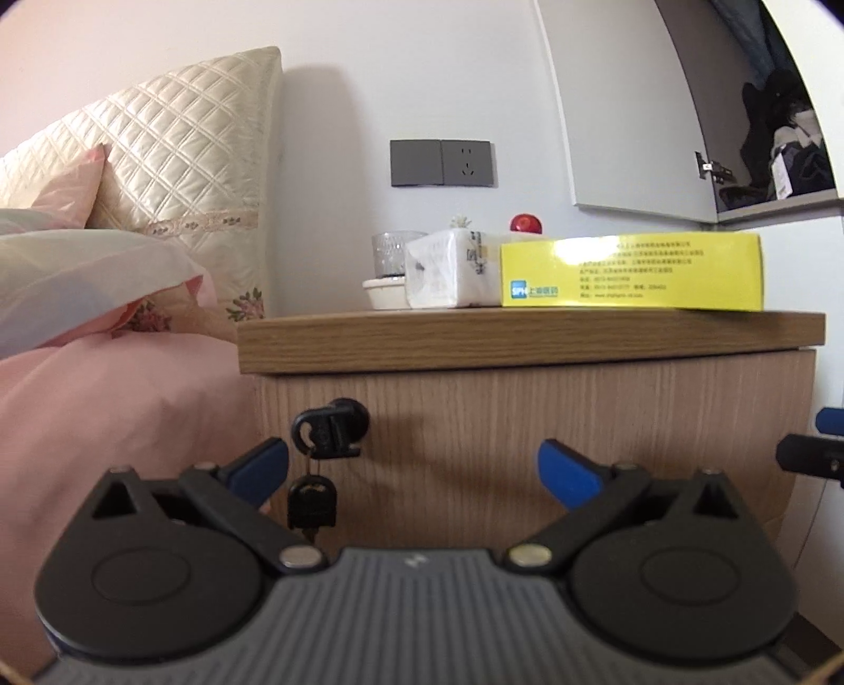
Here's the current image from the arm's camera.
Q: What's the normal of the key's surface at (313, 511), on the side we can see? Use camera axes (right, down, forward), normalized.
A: x=0.23, y=0.05, z=-0.97
